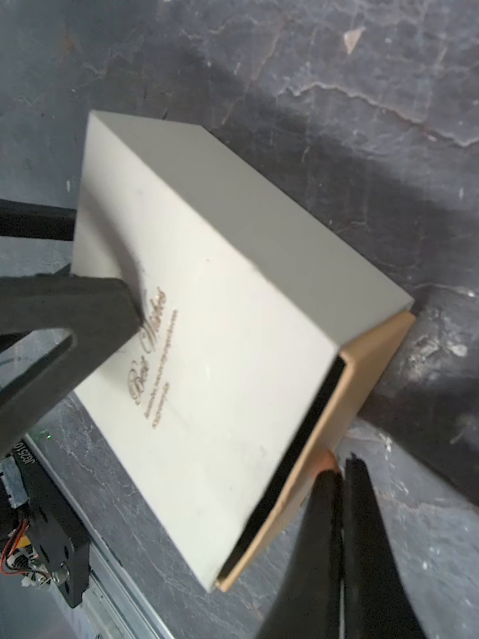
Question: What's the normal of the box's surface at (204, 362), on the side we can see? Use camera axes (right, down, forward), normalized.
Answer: [-0.72, 0.24, -0.65]

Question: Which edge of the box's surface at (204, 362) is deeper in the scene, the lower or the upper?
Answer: Lower

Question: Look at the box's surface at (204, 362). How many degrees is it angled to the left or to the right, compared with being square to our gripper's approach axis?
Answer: Left by 33°

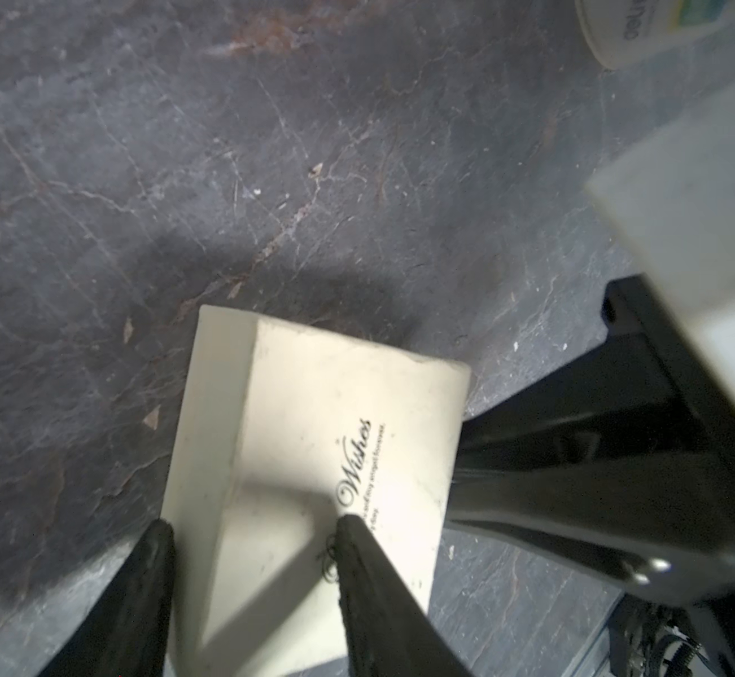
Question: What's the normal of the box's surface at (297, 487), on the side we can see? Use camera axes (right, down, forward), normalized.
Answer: [0.72, 0.09, -0.69]

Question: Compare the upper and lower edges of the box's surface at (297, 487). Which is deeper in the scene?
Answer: Lower

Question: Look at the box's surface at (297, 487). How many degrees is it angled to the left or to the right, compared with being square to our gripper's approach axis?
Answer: Right by 31°

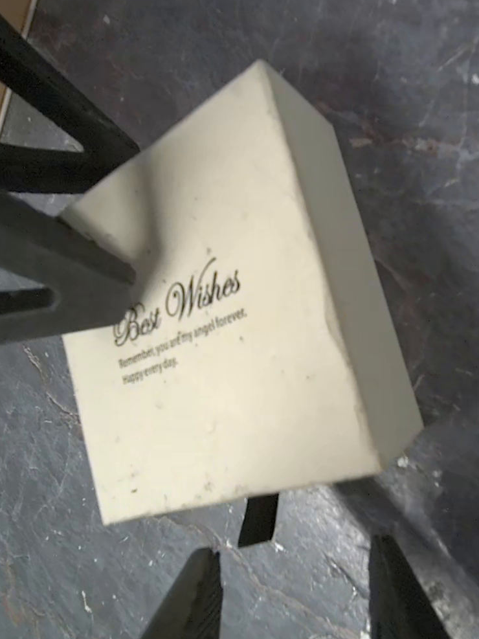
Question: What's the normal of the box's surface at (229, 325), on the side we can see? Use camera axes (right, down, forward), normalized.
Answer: [-0.56, 0.00, -0.83]

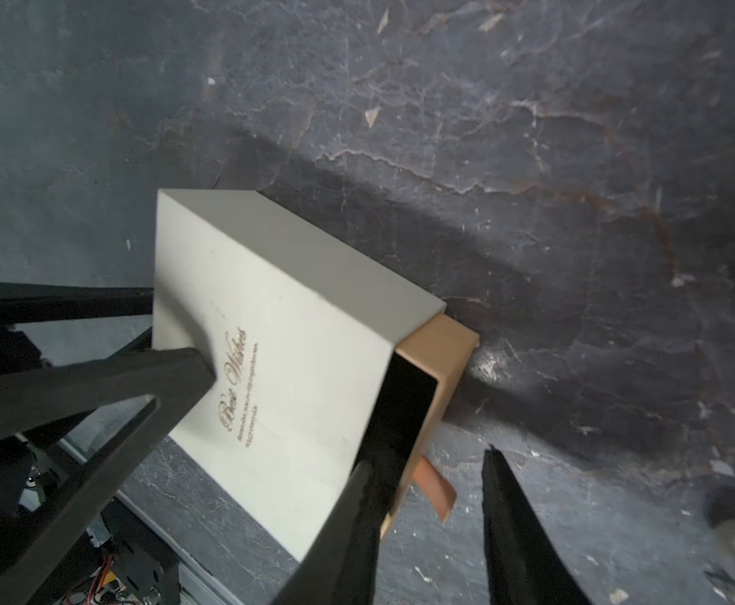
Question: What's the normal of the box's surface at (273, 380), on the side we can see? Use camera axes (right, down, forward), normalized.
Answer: [-0.55, 0.24, -0.80]

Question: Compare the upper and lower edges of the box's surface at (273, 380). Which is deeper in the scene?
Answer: Lower

